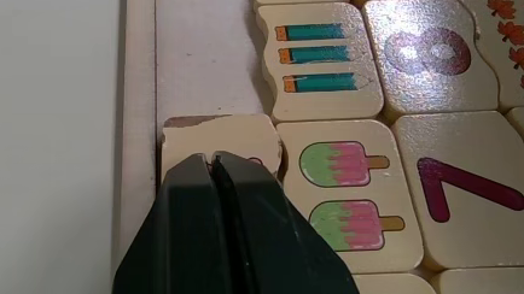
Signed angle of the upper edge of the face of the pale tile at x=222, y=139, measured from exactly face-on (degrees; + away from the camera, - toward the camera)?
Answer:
30
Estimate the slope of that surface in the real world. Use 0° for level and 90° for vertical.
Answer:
5 degrees
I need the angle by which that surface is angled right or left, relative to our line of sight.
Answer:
right by 3 degrees
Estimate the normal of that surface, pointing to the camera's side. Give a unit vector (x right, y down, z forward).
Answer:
(0.12, -0.48, -0.87)
